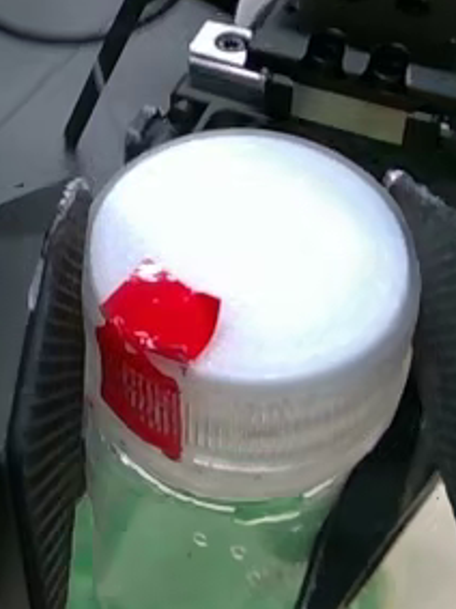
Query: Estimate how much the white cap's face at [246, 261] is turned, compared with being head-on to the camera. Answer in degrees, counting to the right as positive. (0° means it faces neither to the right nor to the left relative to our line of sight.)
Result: 9
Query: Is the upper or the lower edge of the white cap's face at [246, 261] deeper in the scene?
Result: upper
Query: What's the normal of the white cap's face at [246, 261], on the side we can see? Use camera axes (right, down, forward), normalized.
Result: [0.10, -0.67, -0.73]
